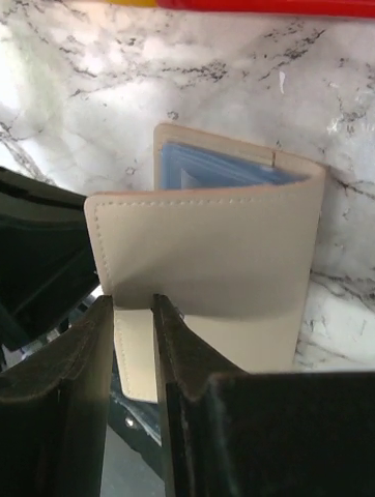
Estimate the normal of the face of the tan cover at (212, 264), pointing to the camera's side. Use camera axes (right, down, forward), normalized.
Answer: [0.07, 0.54, -0.84]
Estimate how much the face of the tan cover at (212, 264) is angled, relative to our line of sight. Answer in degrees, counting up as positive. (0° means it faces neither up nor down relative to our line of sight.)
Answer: -36
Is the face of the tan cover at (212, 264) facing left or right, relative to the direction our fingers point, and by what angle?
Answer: 1° left
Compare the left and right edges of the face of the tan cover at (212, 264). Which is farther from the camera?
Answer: Right
